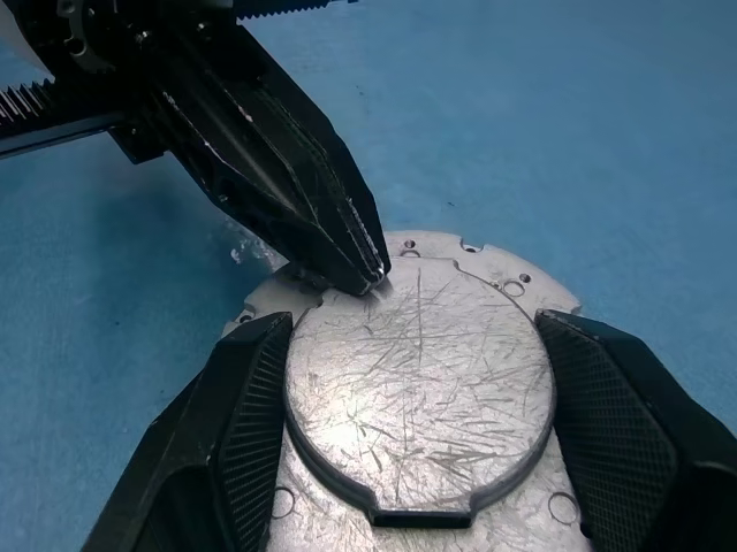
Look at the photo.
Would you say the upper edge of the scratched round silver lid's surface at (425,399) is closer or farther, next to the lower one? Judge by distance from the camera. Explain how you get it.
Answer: Normal (right, down, forward): x=-0.02, y=-0.65, z=-0.76
Result: Farther.
